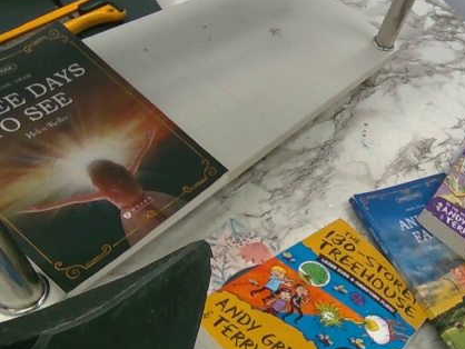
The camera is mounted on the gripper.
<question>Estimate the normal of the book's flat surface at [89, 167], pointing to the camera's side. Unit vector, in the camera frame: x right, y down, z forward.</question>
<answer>x=0.06, y=-0.54, z=-0.84</answer>
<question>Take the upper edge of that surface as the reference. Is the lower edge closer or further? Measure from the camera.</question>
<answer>Closer</answer>
